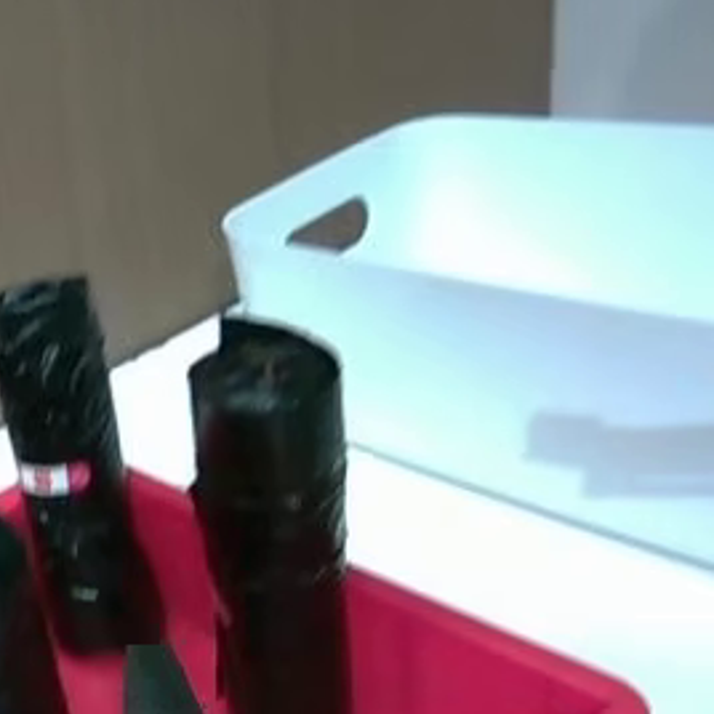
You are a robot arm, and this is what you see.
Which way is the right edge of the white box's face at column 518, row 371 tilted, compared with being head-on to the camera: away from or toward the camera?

Toward the camera

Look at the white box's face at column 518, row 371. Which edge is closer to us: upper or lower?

The upper edge

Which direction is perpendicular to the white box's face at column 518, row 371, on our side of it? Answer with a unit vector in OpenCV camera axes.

(-0.59, 0.48, -0.64)

